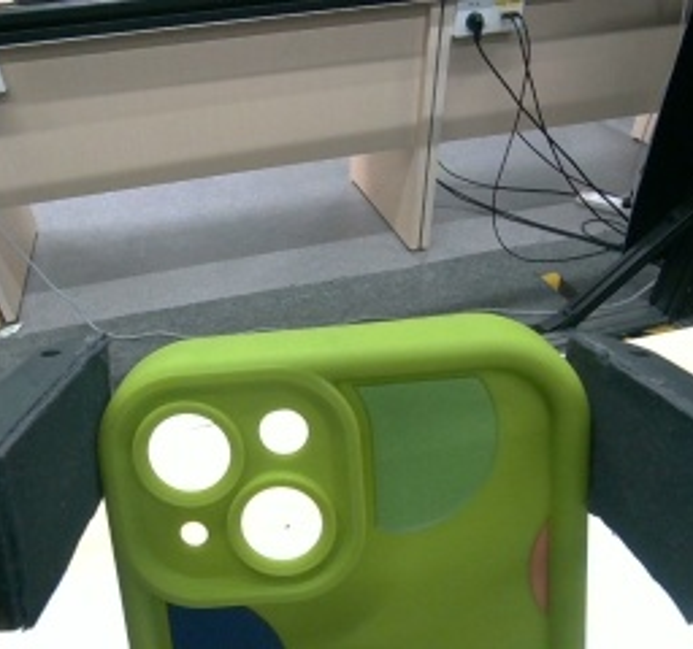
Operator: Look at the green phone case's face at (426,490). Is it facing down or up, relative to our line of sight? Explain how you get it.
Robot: Normal (right, down, forward): (0.14, 0.14, -0.98)
Result: down
